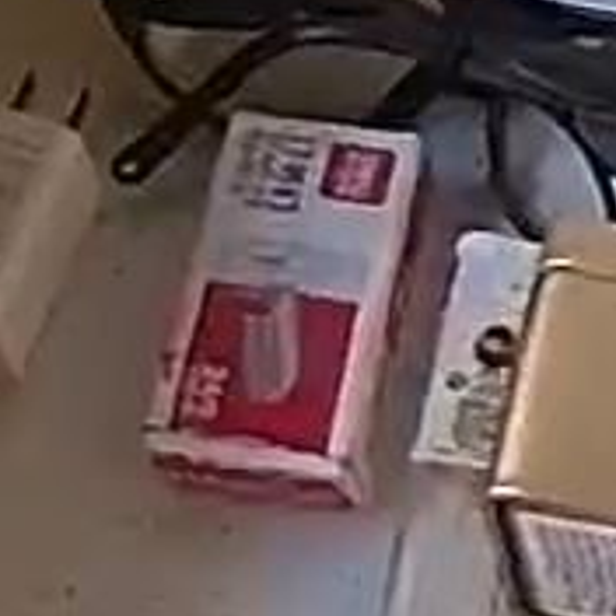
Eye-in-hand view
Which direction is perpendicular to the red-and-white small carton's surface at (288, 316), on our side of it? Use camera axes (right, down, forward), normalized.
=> [-0.16, -0.55, -0.82]
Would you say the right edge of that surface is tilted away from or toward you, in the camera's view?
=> Toward
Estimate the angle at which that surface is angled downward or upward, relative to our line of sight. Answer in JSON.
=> {"direction": "up", "degrees": 33}
